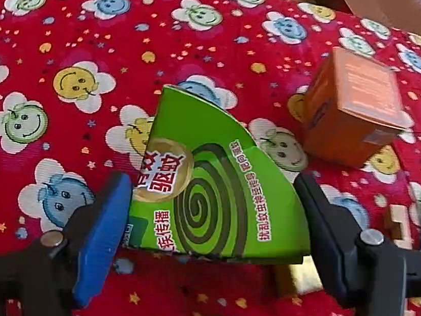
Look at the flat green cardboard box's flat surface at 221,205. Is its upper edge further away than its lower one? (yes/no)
Yes

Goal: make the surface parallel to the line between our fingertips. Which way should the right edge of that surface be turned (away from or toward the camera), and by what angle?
Turn it away from the camera by 9 degrees

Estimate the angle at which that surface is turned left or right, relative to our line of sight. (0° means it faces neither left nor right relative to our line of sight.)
Left by 7 degrees

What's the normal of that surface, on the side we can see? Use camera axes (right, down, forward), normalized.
x=-0.15, y=-0.41, z=-0.90

